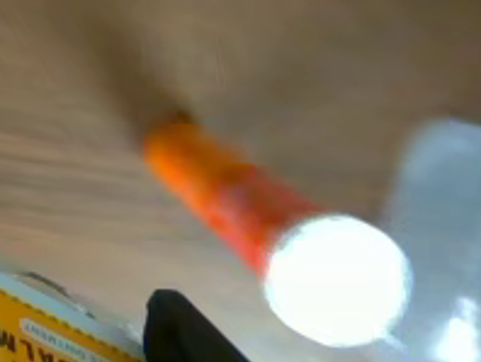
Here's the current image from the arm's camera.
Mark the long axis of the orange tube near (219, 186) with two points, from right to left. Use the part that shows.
(289, 247) and (153, 129)
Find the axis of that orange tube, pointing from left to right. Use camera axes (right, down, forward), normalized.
x=0.35, y=0.28, z=-0.89
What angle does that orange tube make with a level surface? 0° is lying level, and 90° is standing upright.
89°
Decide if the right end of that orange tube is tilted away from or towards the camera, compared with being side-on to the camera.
towards
